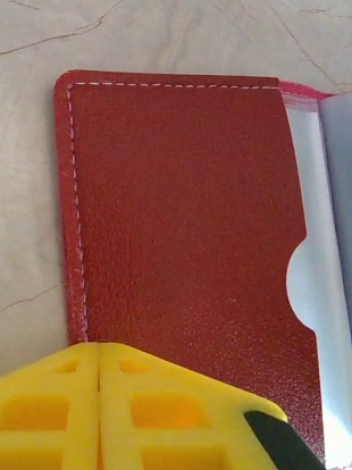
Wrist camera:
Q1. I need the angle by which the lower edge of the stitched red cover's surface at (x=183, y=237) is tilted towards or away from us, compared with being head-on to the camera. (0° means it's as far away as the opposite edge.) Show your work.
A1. Normal (right, down, forward): [0.42, -0.08, -0.90]
Result: towards us by 5°

